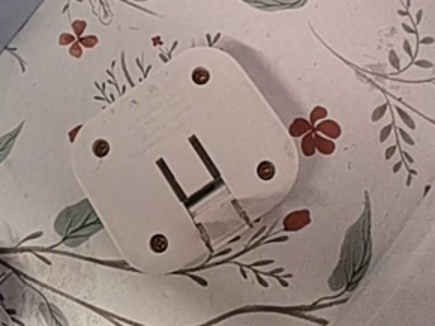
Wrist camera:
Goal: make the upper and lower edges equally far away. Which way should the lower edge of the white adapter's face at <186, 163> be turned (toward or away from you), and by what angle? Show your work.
Normal (right, down, forward): (-0.03, -0.10, -0.99)
Result: Turn it away from me by 6°.
